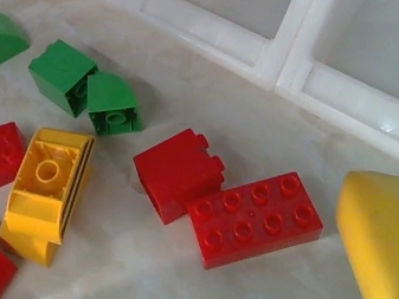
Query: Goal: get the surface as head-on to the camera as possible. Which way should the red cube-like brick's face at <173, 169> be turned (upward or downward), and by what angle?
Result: turn it 24 degrees down
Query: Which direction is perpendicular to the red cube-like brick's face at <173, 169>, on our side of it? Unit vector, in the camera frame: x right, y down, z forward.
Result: [-0.02, -0.43, -0.90]
